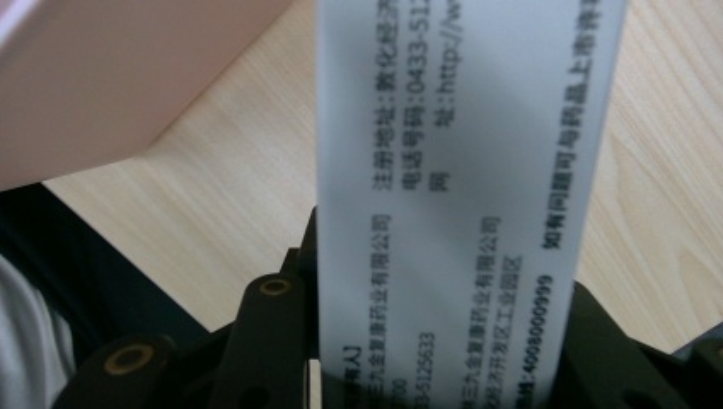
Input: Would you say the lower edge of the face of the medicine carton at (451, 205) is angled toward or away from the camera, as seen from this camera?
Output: Away from the camera
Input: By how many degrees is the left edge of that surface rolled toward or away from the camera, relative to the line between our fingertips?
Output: 3 degrees away from the camera
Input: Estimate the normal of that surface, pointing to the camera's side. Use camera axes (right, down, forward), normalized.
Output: (-0.05, 0.29, -0.96)
